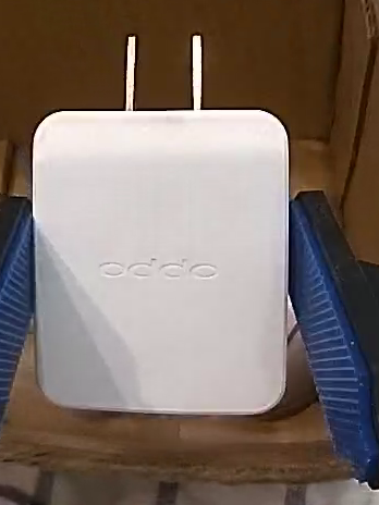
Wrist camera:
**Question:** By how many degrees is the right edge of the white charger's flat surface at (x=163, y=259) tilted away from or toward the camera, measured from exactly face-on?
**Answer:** toward by 5 degrees

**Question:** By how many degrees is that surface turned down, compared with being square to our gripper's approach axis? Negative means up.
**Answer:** -22

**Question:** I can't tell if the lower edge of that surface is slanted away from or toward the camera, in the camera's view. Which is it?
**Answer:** away

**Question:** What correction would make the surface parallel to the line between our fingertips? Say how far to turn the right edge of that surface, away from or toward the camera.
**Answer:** turn it away from the camera by 5 degrees

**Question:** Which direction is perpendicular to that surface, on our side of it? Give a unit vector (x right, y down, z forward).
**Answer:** [-0.04, 0.19, -0.98]

